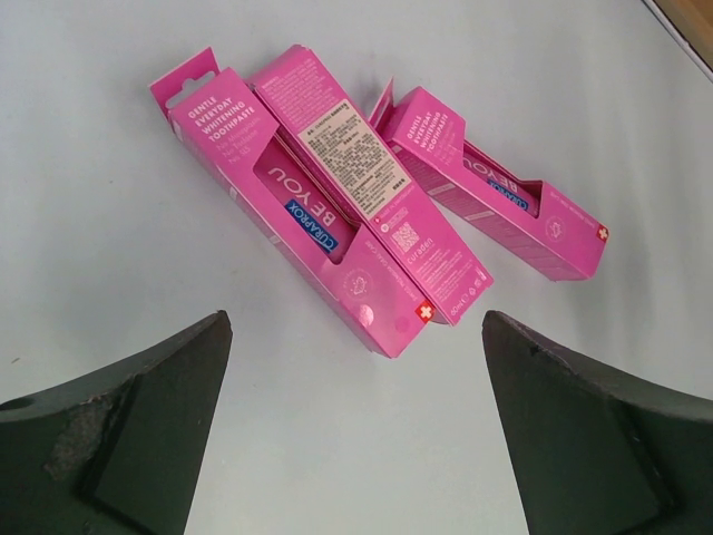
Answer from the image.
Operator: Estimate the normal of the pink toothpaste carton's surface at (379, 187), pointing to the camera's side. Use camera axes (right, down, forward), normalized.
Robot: x=0.34, y=-0.05, z=-0.94
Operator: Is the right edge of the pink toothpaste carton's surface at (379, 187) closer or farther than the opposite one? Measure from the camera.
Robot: farther
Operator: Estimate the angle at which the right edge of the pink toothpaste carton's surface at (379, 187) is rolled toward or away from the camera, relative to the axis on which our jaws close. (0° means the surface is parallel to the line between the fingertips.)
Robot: 21° away
